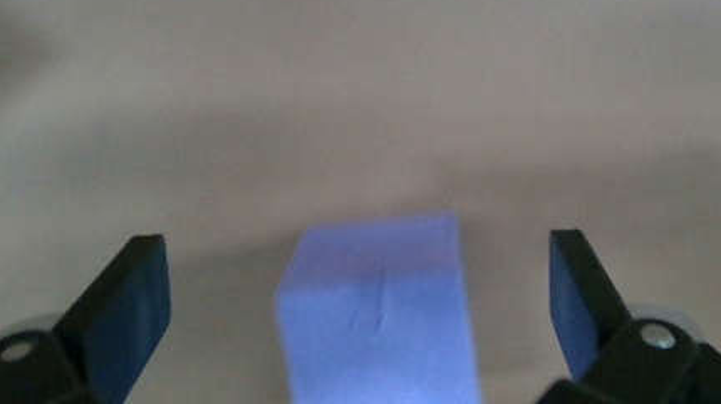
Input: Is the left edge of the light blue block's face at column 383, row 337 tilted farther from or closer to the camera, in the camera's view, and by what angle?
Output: 0°.
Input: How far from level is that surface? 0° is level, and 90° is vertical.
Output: 6°.
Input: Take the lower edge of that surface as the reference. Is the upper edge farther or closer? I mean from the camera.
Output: Closer.
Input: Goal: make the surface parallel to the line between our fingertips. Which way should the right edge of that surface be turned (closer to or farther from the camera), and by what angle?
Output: Turn it closer to the camera by 1°.
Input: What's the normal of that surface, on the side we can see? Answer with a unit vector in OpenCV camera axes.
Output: [-0.04, 0.30, -0.95]
